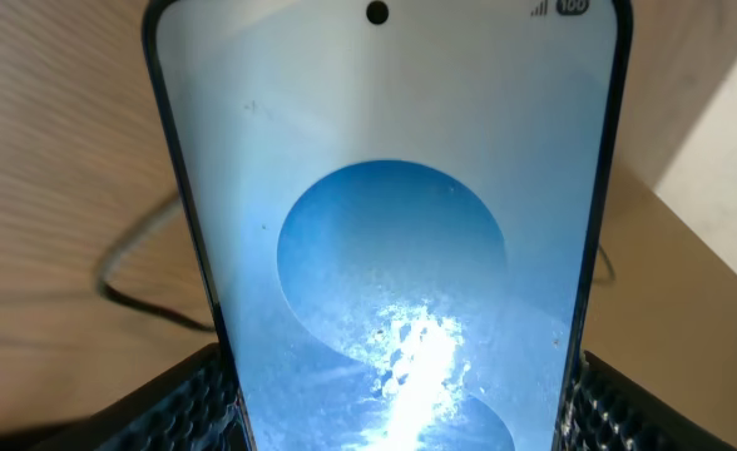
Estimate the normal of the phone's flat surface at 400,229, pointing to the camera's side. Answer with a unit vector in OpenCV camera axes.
(-0.10, 0.35, -0.93)

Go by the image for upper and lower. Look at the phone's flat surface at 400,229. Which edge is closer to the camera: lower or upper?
upper

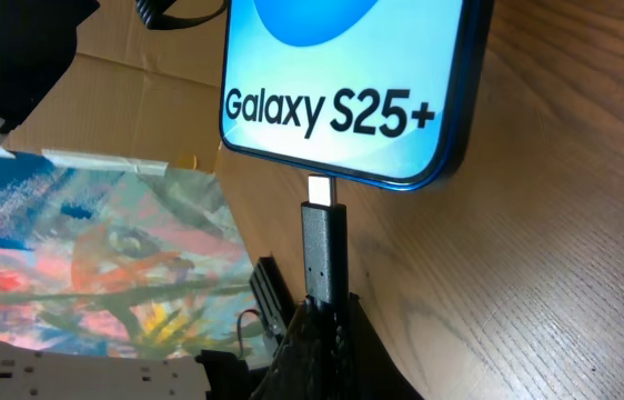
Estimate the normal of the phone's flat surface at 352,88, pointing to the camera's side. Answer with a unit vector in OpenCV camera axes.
(-0.68, 0.04, -0.73)

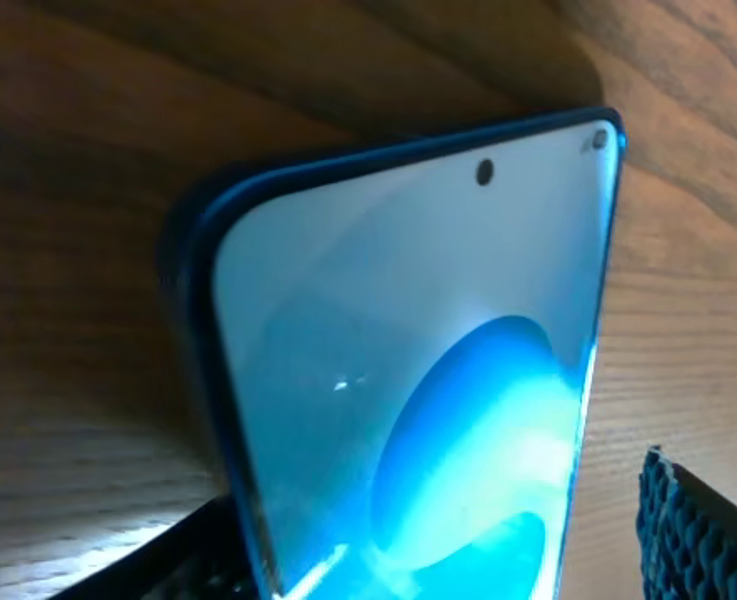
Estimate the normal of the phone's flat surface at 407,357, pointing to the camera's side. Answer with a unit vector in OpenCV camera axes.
(0.47, 0.34, -0.82)

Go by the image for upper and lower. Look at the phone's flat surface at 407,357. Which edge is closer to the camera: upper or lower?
upper

